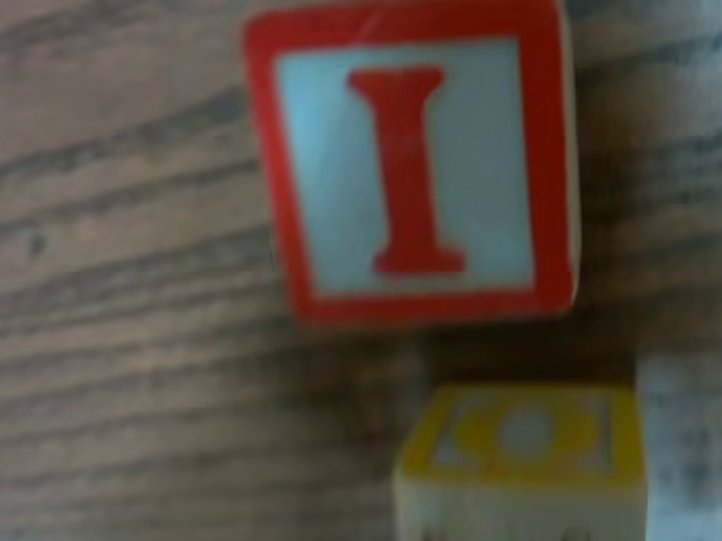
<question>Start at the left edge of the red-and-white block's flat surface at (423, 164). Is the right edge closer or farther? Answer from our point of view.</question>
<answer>closer</answer>
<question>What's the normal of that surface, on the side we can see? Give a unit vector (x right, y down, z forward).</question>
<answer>(-0.31, 0.22, -0.93)</answer>
